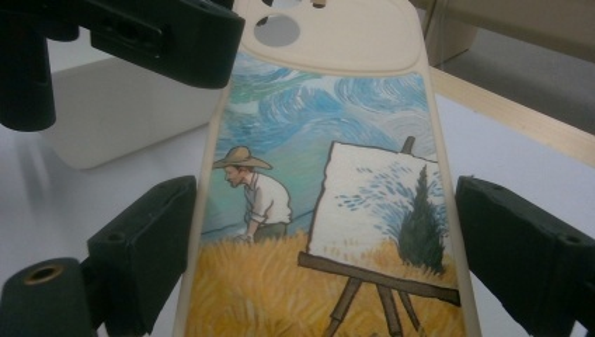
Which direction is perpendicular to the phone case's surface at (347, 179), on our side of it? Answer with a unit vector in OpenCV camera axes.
x=0.02, y=-0.44, z=-0.90

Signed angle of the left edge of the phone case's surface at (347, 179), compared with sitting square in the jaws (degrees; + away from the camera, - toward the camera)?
-1

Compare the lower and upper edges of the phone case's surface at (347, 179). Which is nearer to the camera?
Lower.

